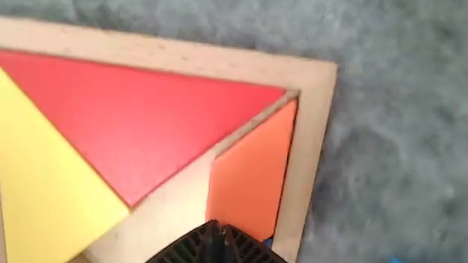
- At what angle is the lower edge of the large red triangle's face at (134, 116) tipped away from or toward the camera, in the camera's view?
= 8° away from the camera
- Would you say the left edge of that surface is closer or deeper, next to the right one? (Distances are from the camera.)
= deeper
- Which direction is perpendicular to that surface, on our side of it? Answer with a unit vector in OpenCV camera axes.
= (-0.10, 0.16, -0.98)
